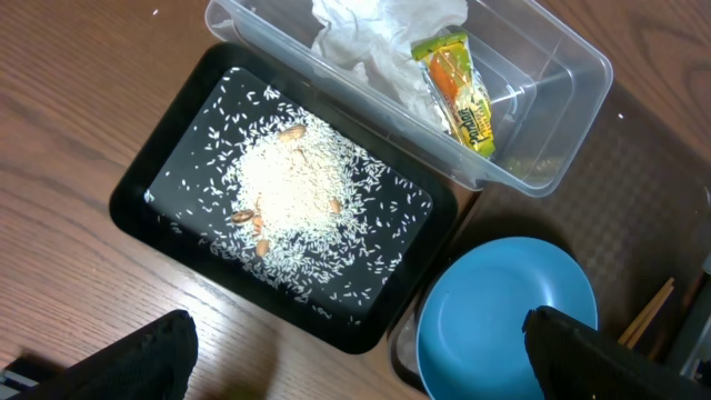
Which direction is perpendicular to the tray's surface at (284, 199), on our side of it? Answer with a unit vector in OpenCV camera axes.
x=0.17, y=0.07, z=-0.98

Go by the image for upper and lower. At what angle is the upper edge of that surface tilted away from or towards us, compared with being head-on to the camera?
4° towards

